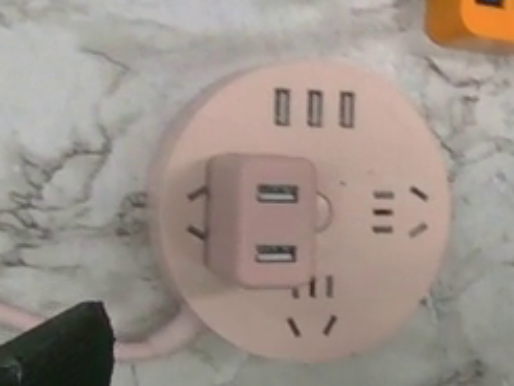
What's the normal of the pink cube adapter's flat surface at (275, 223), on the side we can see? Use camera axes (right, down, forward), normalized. [0.27, 0.03, -0.96]
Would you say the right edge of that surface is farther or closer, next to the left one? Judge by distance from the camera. farther
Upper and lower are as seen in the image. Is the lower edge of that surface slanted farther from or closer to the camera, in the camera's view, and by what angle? farther from the camera by 4 degrees
